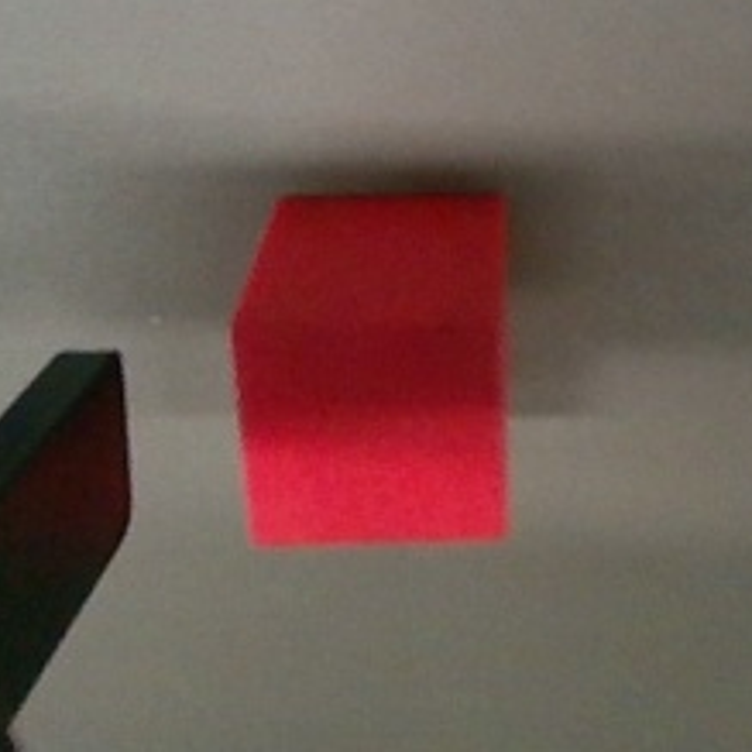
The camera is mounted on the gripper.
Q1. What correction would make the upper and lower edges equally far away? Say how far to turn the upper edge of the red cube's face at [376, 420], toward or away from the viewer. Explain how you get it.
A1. Normal (right, down, forward): [-0.10, 0.47, -0.87]
Result: turn it away from the viewer by 30°

